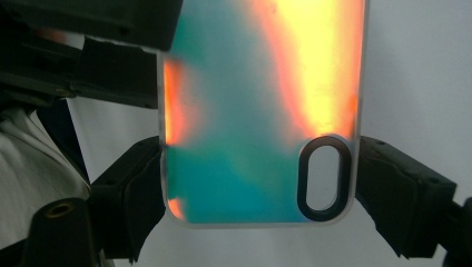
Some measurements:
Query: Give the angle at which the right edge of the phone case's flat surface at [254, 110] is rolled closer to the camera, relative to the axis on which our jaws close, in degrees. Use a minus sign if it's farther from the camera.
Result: -1
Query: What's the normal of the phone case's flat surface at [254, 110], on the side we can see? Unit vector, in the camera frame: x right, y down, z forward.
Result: x=0.02, y=0.13, z=-0.99
